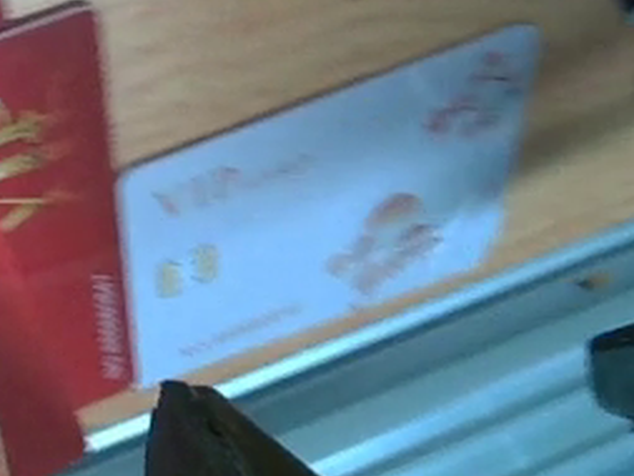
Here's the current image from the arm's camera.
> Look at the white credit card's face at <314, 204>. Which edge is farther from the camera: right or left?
right
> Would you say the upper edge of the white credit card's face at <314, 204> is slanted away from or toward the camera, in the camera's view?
toward
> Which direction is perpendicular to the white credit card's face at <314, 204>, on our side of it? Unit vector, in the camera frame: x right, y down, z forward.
(0.59, 0.56, -0.58)
